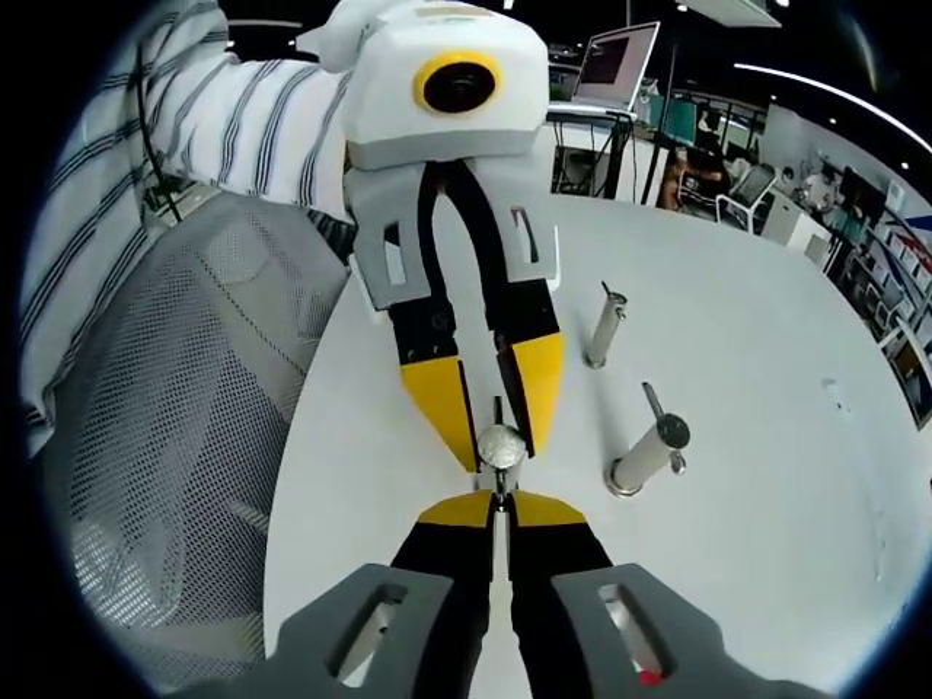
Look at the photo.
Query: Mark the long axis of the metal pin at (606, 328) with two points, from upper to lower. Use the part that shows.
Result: (621, 288) and (590, 367)
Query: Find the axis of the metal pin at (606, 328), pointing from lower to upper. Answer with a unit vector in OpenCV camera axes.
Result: [-0.02, -0.67, -0.74]
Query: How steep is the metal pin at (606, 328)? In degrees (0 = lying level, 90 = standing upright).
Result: 89 deg
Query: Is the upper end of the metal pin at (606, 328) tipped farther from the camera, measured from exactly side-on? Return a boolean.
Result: false
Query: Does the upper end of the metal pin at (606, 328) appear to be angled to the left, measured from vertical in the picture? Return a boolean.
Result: false
